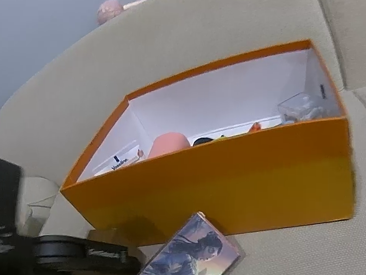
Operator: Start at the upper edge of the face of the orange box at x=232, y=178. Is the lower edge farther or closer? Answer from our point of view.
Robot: farther
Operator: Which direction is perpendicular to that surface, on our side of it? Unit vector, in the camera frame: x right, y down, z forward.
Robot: x=-0.22, y=0.57, z=-0.79
